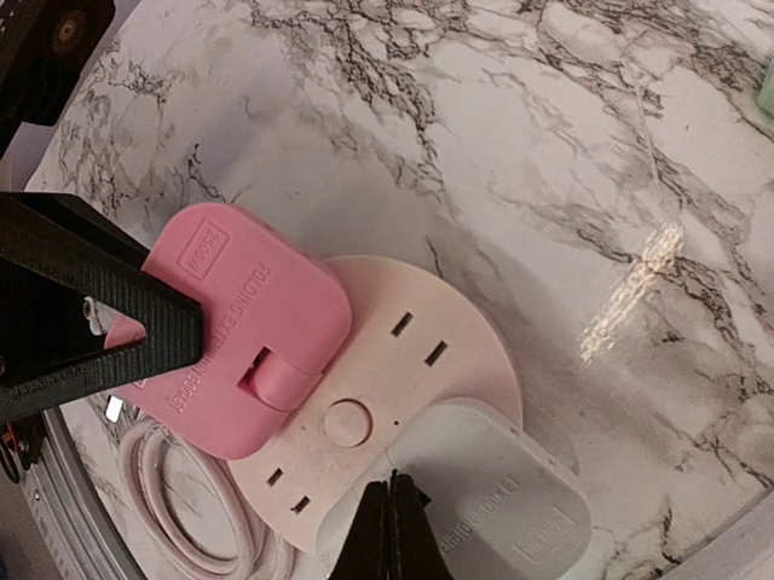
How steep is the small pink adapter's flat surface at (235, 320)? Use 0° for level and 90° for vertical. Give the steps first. Normal (right, down, forward): x=0.14, y=0.18, z=-0.97
Up: x=-0.37, y=-0.13, z=-0.92
Result: 35 deg
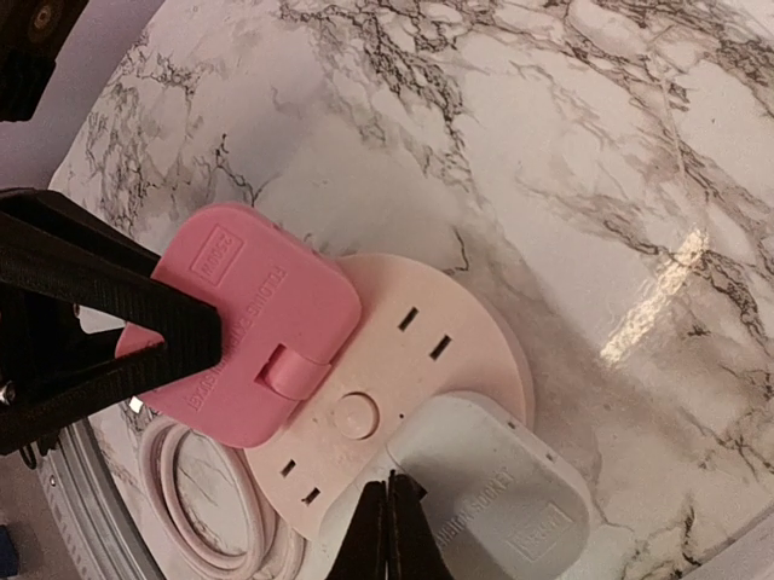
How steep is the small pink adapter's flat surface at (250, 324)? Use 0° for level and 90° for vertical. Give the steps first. Normal (right, down, forward): x=0.27, y=0.31, z=-0.91
Up: x=-0.42, y=-0.14, z=-0.90
Result: 49 deg
